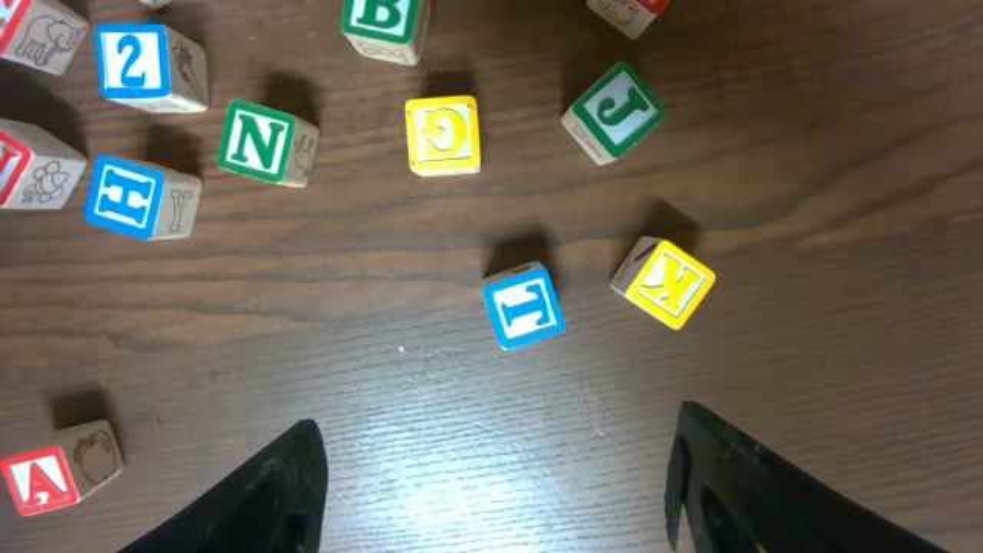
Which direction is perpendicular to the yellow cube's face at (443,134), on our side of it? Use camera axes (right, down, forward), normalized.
x=0.01, y=0.13, z=-0.99
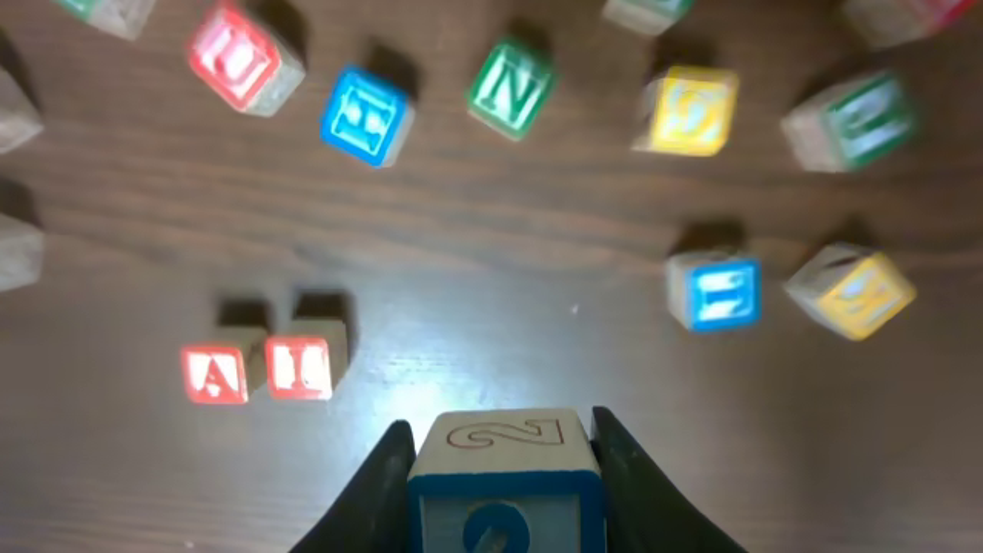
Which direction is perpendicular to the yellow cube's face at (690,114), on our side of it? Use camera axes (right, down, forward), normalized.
x=-0.01, y=0.23, z=-0.97
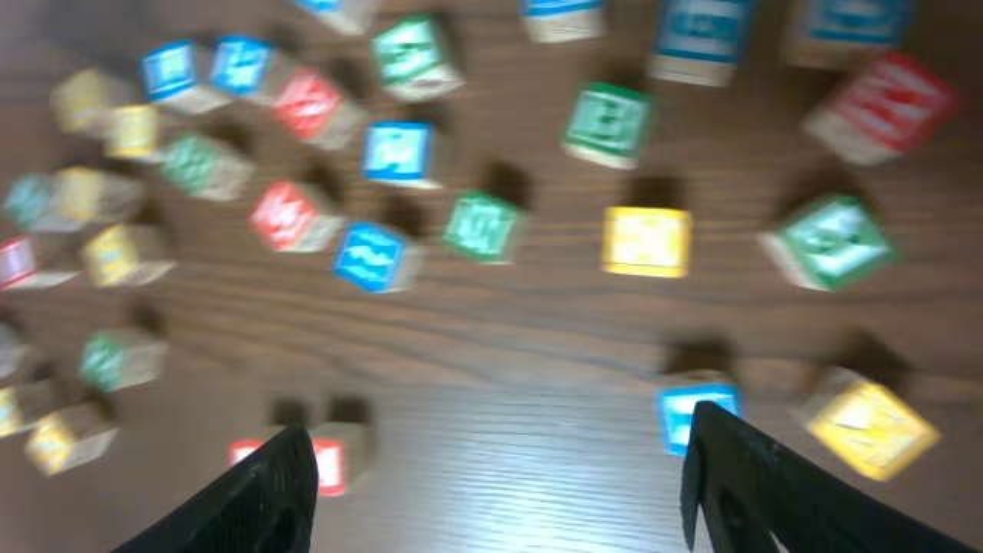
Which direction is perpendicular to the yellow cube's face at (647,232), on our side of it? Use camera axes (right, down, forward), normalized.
x=-0.27, y=0.03, z=-0.96
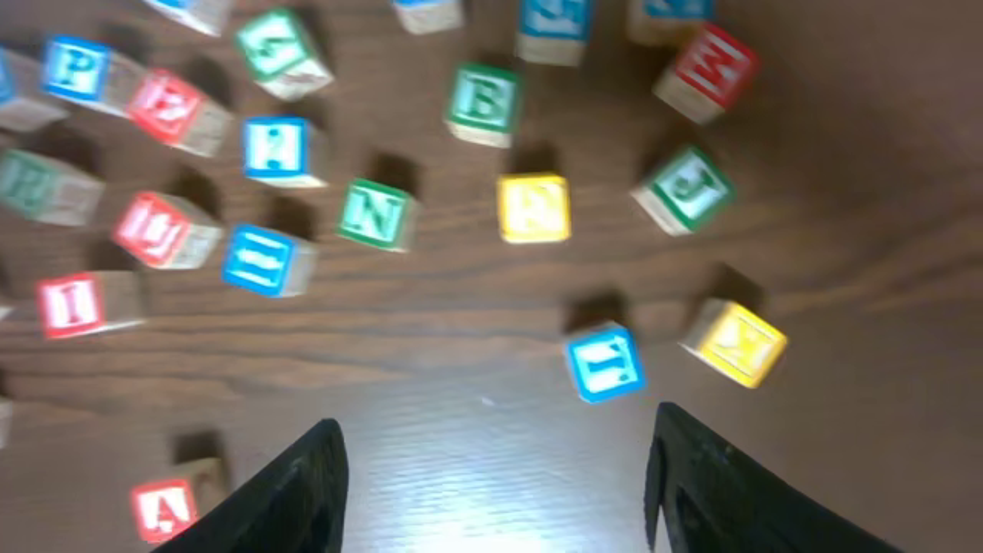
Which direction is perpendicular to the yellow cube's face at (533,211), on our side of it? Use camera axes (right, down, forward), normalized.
x=-0.04, y=0.02, z=-1.00
